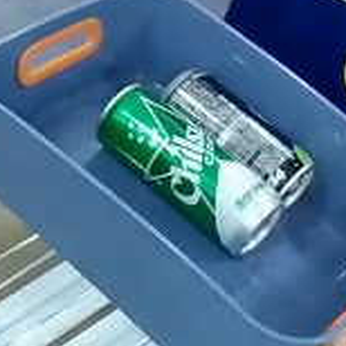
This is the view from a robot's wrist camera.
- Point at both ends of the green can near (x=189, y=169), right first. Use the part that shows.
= (x=264, y=238) and (x=112, y=101)
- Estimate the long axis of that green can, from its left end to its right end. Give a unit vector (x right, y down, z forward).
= (0.70, 0.64, -0.31)
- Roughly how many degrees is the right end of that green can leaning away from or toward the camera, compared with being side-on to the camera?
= toward by 17°
